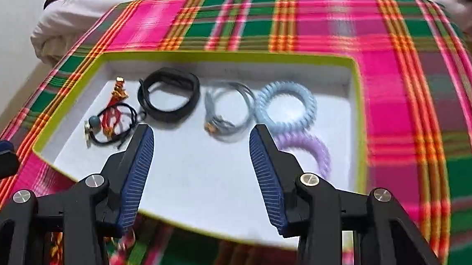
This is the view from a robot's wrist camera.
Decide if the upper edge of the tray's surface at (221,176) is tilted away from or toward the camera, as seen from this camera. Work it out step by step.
Normal (right, down, forward): x=-0.16, y=-0.51, z=-0.84
Result: Away from the camera.
